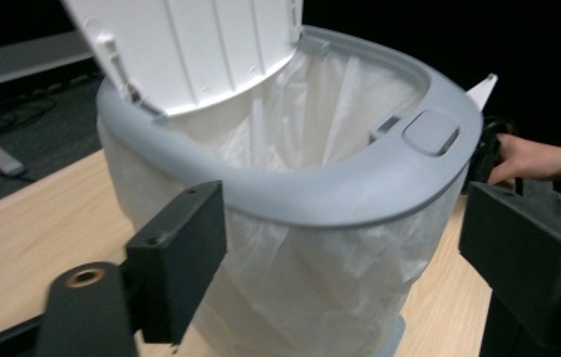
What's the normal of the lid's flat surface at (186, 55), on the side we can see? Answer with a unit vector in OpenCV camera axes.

[0.74, 0.33, -0.58]

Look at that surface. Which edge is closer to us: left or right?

left

